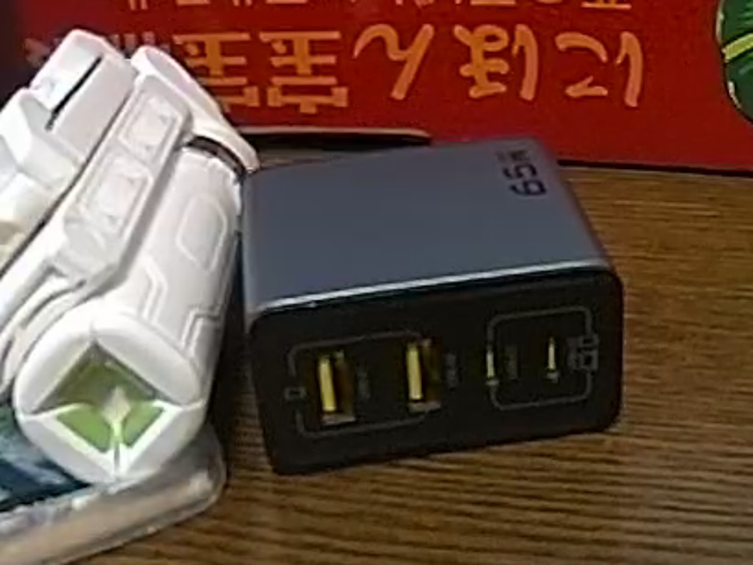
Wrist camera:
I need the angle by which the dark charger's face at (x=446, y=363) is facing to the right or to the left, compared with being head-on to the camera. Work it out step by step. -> Normal (right, down, forward): [0.08, 0.42, -0.90]
Result: right by 8 degrees
